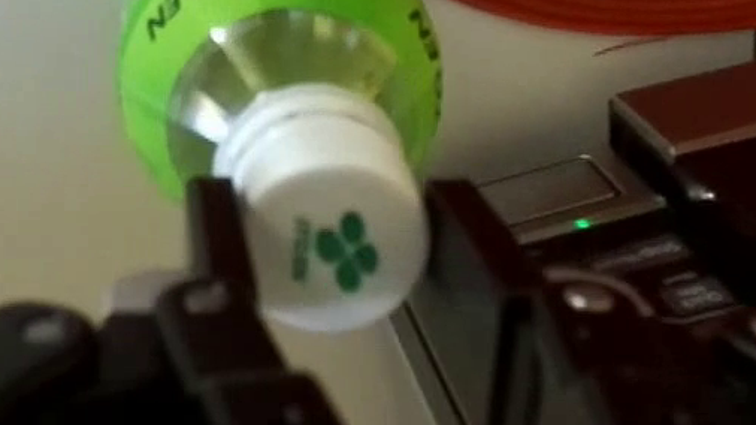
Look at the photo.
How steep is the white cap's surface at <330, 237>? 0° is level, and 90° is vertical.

11 degrees.

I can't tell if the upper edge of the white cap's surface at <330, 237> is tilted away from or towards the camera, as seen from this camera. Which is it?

Towards the camera.

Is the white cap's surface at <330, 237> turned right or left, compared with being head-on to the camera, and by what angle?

Right by 6 degrees.

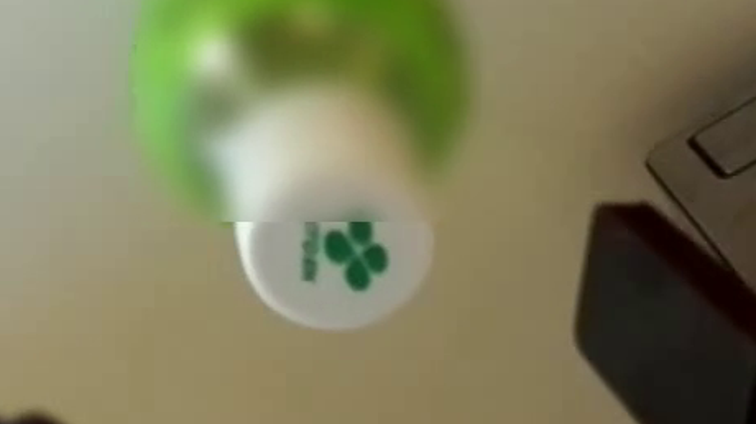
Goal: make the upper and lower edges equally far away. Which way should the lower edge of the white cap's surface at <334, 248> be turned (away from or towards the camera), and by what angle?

Turn it towards the camera by 29 degrees.

